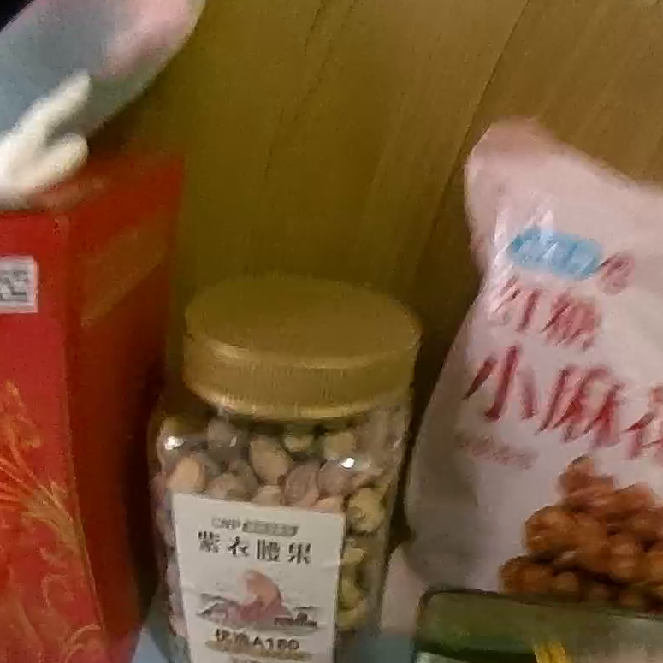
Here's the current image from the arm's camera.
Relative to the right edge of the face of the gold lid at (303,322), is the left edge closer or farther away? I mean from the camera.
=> closer
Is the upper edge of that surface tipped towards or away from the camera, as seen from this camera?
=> away
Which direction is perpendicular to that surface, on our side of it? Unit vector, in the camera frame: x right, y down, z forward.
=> x=0.15, y=-0.92, z=-0.35
